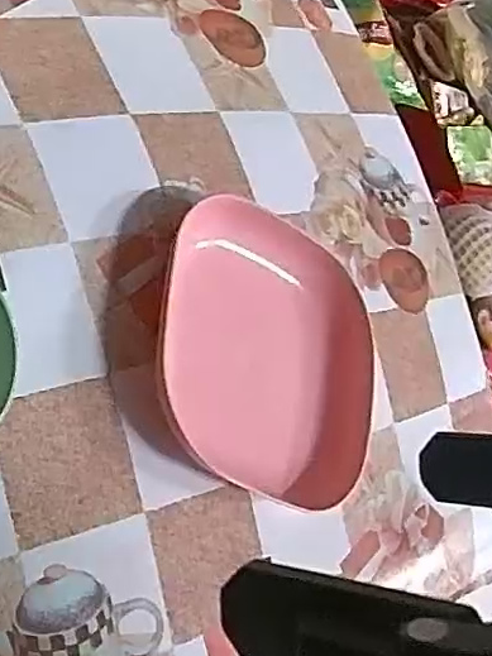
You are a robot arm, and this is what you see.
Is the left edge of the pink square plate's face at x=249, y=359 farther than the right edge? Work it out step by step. Normal (right, down, forward): [0.63, -0.23, -0.74]
Result: Nope.
